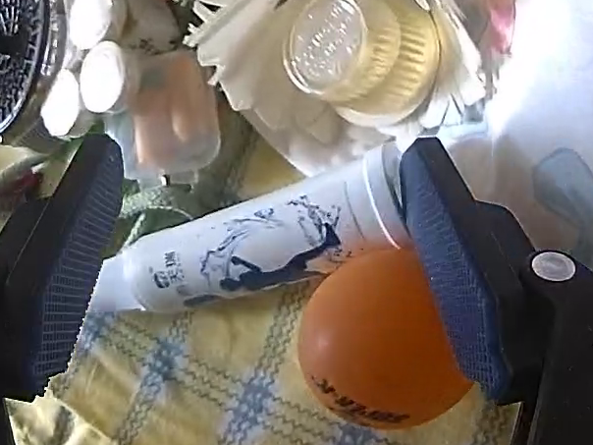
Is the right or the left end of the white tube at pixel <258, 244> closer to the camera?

Right.

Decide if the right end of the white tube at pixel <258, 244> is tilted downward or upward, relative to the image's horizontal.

Up.

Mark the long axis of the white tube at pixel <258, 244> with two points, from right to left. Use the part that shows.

<428, 178> and <83, 295>

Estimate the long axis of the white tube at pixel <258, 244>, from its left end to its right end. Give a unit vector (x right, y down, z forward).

(0.83, -0.31, -0.46)

